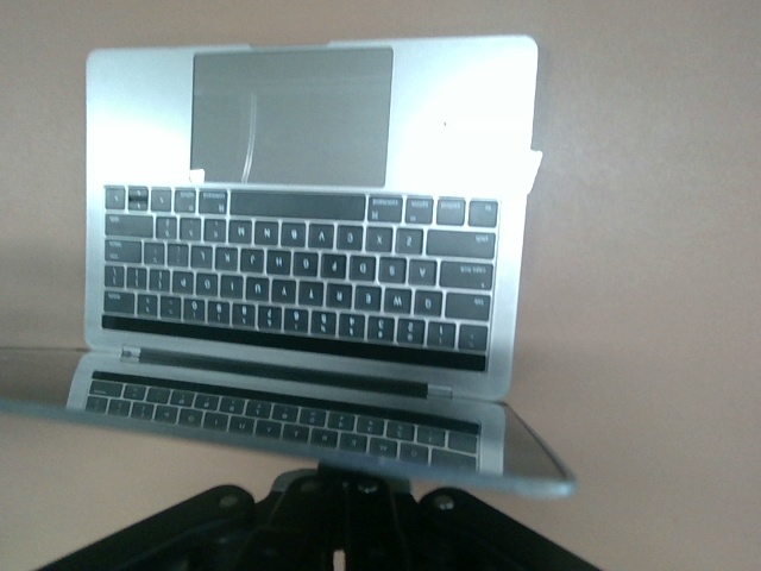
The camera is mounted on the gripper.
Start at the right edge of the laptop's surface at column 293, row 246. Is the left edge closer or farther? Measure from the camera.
farther

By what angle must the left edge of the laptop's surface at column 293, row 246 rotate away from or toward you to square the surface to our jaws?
turn it 12 degrees toward me

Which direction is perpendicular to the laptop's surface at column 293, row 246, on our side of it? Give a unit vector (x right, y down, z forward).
[-0.21, 0.06, -0.98]

